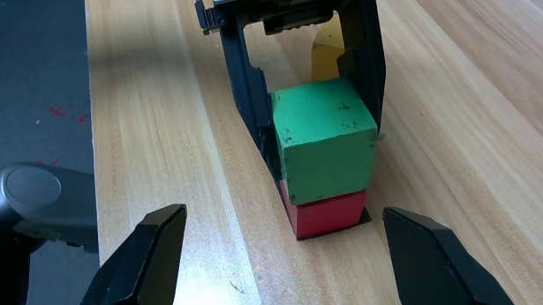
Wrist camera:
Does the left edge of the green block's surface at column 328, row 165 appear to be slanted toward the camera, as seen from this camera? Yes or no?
yes

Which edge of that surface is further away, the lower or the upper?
lower

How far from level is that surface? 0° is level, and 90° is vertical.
81°

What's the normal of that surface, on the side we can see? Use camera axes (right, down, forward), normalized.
[0.17, 0.67, -0.72]

